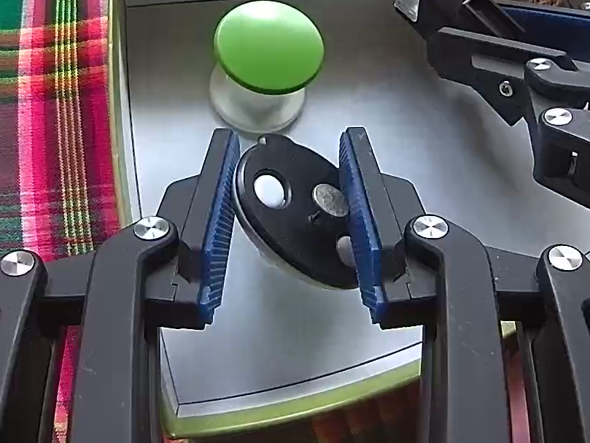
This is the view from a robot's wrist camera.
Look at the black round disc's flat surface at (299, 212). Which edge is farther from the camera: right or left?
right
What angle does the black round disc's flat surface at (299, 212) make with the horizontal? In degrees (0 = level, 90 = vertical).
21°
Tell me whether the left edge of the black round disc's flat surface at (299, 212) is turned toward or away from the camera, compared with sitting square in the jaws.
toward
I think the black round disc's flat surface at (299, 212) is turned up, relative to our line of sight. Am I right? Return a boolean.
true
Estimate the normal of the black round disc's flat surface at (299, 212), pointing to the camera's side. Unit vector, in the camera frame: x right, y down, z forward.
(0.47, -0.40, -0.78)
